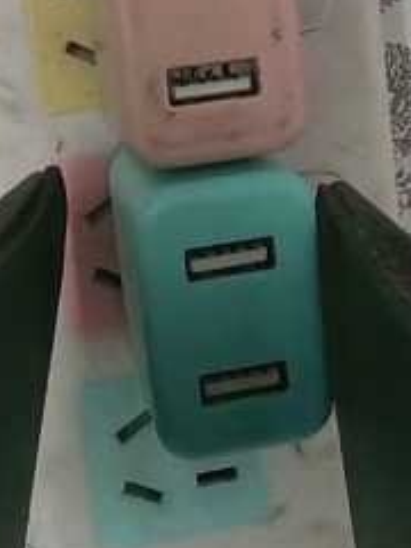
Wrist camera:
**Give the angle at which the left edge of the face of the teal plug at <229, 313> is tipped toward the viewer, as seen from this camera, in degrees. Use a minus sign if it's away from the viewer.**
11

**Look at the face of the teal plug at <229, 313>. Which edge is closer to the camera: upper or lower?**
the upper edge

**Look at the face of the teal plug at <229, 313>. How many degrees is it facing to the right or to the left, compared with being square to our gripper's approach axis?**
to the right by 13°

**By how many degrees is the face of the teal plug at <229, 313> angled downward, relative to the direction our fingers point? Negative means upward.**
-44

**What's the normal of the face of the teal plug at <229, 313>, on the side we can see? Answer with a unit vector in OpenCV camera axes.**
x=0.16, y=0.30, z=-0.94

